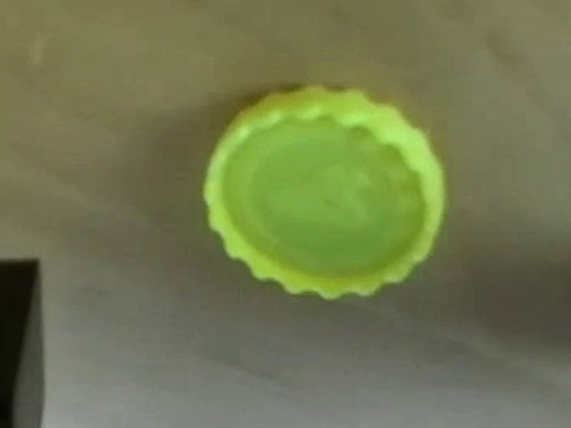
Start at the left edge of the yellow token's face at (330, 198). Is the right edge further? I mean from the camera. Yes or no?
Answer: no
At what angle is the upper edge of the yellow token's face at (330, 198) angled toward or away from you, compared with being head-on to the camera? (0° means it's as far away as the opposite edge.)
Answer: toward me by 36°
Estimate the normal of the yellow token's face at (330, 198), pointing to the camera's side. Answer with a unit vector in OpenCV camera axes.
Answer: (-0.16, 0.60, -0.79)
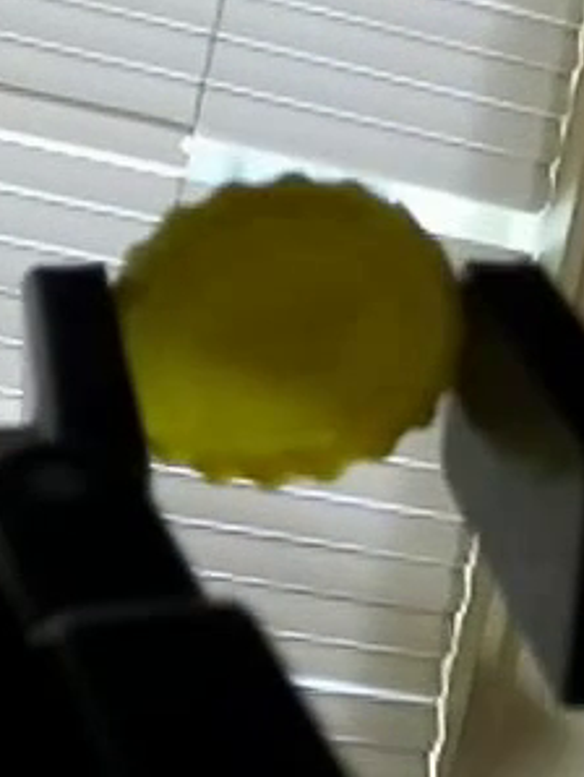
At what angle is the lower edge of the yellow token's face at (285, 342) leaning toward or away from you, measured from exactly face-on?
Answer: toward me by 6°
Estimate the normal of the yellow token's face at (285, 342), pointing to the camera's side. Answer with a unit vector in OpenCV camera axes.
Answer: (0.20, -0.08, -0.98)
